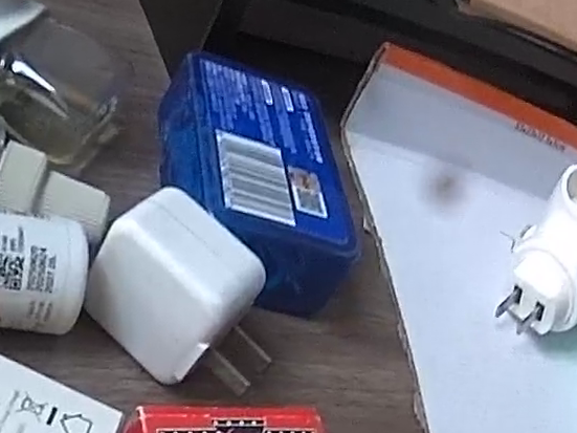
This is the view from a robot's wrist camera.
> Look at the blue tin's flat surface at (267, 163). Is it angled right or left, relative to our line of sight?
Right
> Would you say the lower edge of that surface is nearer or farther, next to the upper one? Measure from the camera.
Nearer
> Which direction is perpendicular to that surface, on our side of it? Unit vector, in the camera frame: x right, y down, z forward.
(0.47, -0.63, -0.62)
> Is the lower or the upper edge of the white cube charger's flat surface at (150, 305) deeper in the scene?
Lower
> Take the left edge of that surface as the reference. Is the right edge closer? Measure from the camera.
Yes
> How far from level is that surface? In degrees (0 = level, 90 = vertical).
87 degrees
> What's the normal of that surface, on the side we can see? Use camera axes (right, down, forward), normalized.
(-0.42, 0.39, -0.82)
